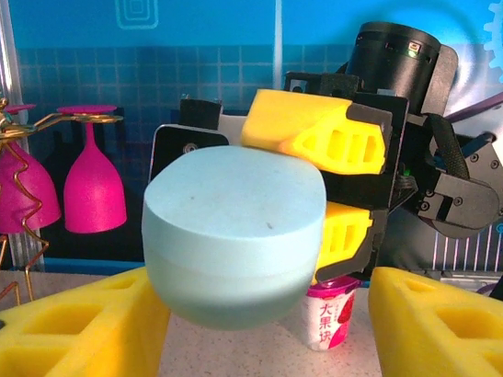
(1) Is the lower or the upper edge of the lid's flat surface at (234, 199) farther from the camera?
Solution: upper
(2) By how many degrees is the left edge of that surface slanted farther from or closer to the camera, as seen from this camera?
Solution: 7 degrees closer
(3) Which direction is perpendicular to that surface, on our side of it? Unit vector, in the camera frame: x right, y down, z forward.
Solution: x=0.09, y=-0.88, z=-0.47
